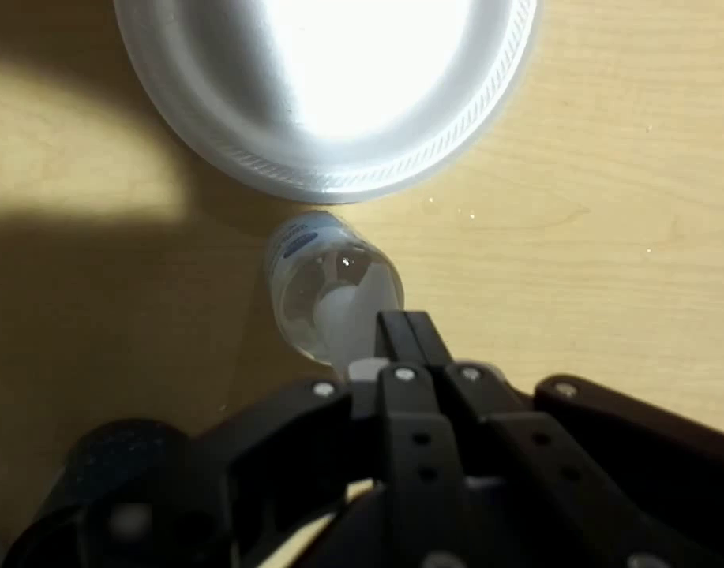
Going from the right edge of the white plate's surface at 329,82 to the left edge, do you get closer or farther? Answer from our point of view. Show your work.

Normal (right, down, forward): [0.23, 0.19, -0.95]
Result: Closer

